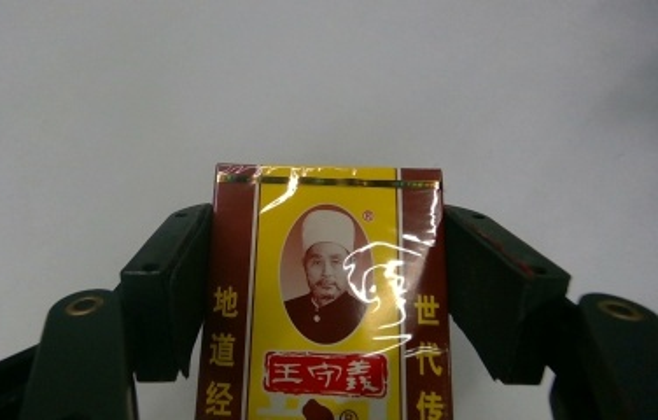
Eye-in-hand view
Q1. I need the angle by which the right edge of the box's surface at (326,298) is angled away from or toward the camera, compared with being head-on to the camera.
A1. 4° away

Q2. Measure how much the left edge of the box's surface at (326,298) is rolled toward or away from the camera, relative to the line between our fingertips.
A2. 2° away

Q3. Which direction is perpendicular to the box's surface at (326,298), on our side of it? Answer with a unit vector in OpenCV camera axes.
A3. [0.08, -0.24, -0.97]

